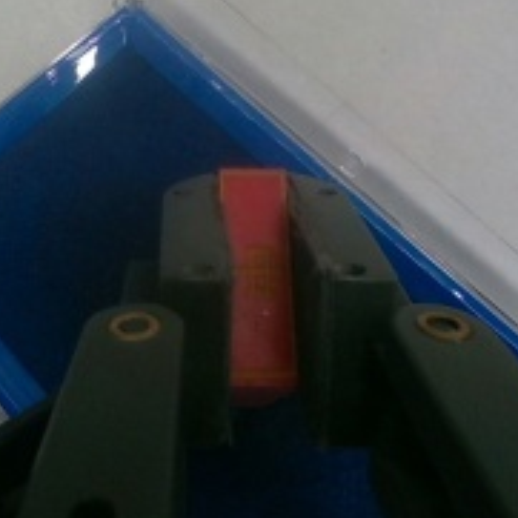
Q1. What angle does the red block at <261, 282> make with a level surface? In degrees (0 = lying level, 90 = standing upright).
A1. 10°

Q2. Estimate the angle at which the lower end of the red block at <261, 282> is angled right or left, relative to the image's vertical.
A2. 4° right

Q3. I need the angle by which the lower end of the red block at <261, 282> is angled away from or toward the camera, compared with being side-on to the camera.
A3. 22° toward

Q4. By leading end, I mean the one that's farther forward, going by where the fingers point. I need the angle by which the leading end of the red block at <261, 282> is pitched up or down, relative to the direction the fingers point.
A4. 42° up

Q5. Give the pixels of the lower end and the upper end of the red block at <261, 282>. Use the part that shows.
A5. <270, 401> and <253, 168>

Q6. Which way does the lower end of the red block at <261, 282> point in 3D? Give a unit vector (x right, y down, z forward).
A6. [0.06, 0.91, -0.40]

